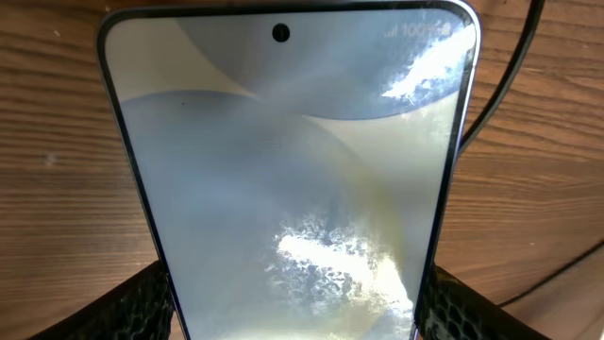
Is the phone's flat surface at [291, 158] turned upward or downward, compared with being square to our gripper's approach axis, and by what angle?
down by 1°

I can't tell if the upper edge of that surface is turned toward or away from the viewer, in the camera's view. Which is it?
toward

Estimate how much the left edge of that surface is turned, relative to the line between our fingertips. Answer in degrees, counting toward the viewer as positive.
0

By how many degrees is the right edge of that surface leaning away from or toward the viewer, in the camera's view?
toward by 3°

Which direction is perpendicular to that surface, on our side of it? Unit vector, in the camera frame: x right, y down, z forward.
(-0.01, 0.45, -0.89)

